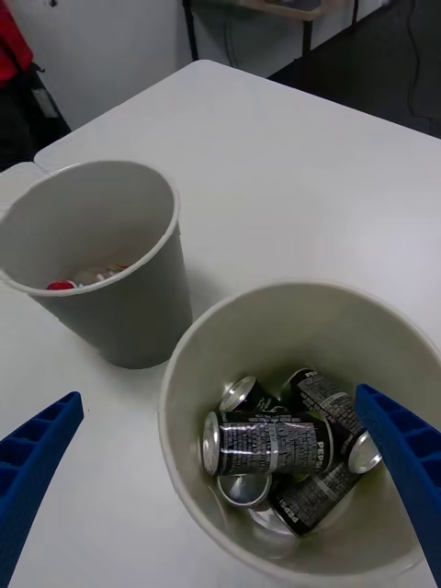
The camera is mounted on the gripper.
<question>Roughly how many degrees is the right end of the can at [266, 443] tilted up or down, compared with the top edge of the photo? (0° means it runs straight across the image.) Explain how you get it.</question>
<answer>Ends: right [333, 446]; left [202, 441]
Result: Down by 2 deg</answer>
